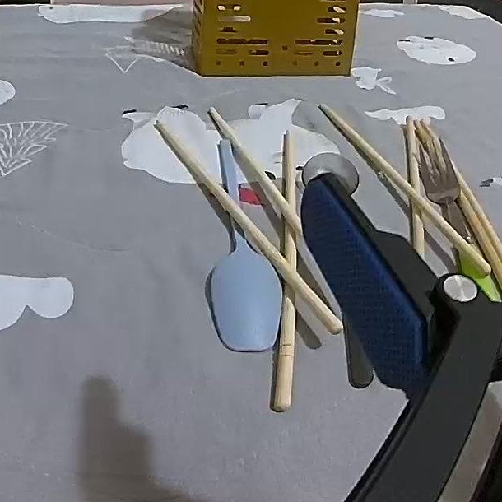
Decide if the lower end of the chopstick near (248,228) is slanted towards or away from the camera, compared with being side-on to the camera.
Towards.
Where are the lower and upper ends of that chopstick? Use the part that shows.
(340,332) and (155,121)
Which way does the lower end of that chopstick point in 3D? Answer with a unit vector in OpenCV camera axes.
[0.49, 0.59, -0.64]
